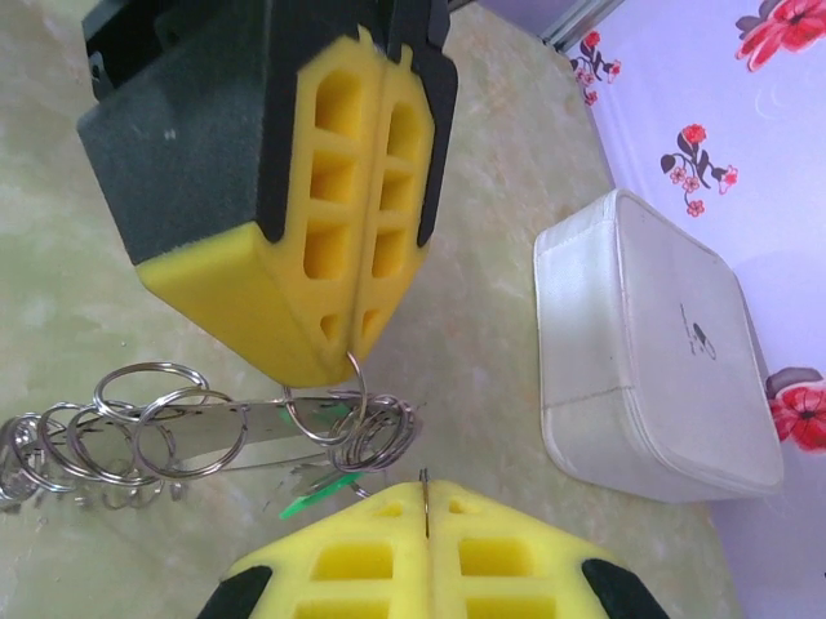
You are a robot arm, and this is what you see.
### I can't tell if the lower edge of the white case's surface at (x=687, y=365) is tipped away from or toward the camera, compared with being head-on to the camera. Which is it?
toward

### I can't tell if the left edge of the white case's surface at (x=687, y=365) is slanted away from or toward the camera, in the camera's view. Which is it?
toward

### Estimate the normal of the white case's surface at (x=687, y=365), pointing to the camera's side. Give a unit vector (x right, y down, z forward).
[0.55, -0.35, -0.76]

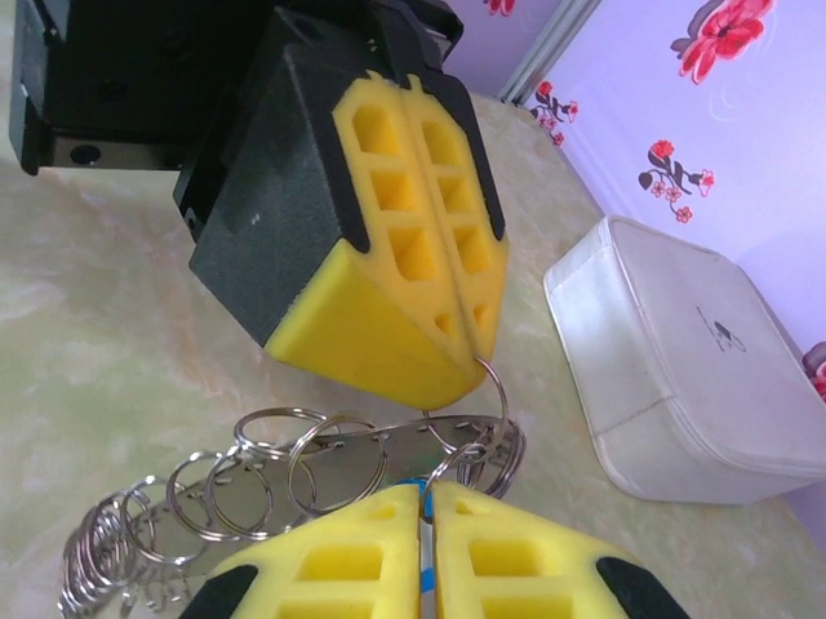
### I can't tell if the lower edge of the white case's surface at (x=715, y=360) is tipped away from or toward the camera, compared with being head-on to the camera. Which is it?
toward

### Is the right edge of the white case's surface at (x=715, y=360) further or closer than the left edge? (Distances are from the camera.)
further

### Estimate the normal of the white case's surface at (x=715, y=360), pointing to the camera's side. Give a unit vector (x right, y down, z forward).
[0.43, -0.55, -0.71]

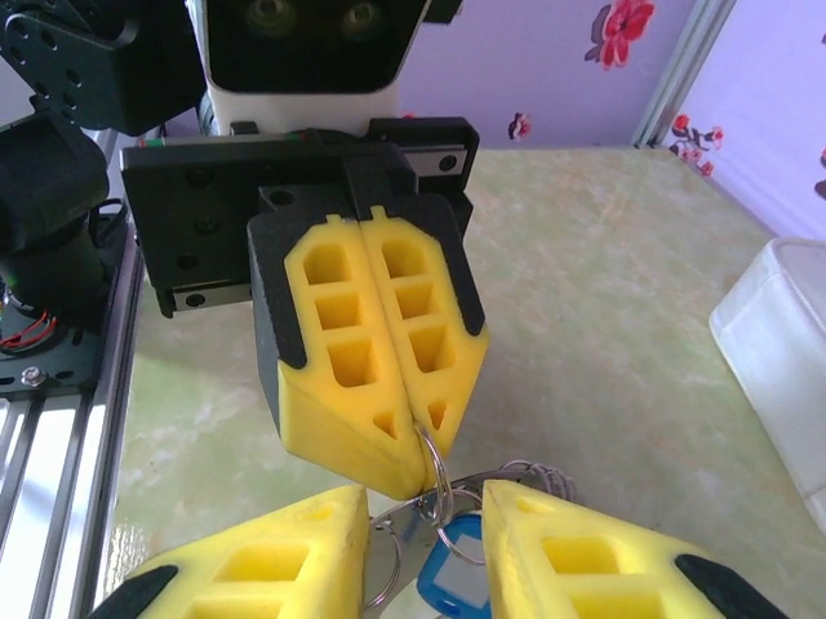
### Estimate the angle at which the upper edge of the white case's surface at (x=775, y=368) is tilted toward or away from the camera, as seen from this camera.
away by 5 degrees

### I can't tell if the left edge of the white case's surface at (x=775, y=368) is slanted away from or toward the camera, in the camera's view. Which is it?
away

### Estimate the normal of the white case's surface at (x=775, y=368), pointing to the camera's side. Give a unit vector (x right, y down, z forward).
[-0.99, -0.10, -0.10]

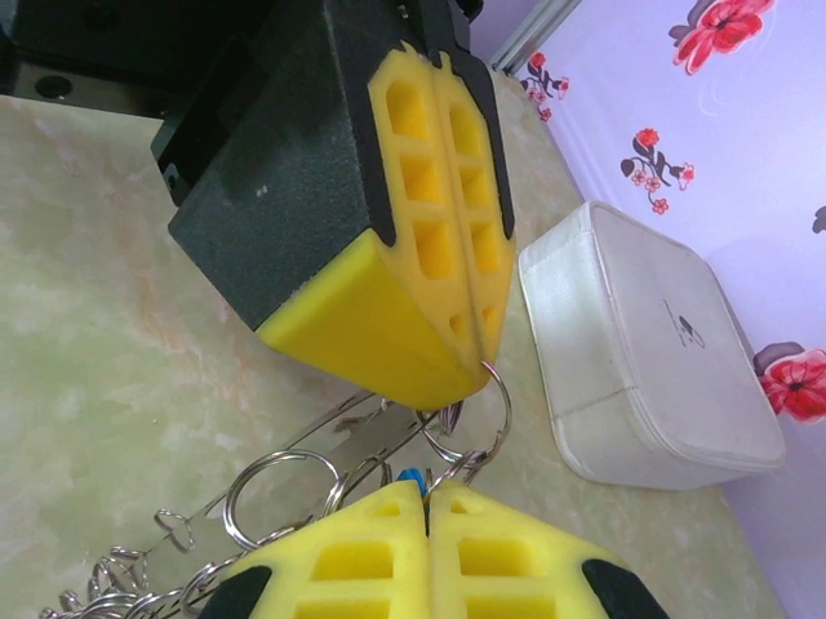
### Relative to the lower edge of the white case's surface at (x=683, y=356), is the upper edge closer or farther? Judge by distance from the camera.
farther

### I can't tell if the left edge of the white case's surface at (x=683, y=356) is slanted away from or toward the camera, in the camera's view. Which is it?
toward

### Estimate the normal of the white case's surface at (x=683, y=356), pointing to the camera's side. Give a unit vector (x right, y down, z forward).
[0.53, -0.46, -0.72]

